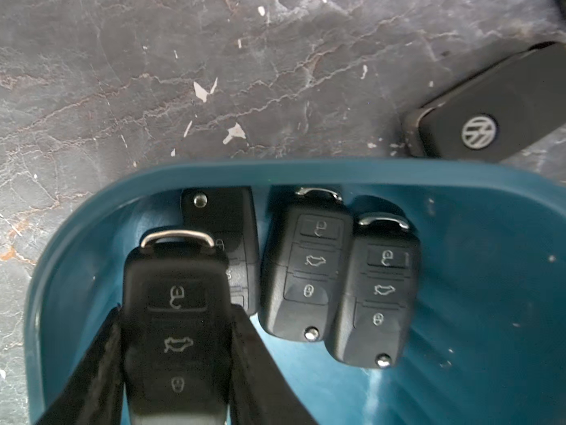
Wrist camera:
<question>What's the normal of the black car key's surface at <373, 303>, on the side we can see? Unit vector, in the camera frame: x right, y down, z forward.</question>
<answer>[0.27, 0.26, -0.93]</answer>
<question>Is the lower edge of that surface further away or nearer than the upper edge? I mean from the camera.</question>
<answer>further away</answer>
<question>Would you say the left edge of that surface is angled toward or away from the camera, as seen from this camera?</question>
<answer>toward</answer>
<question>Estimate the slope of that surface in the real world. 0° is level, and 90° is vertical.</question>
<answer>5°</answer>
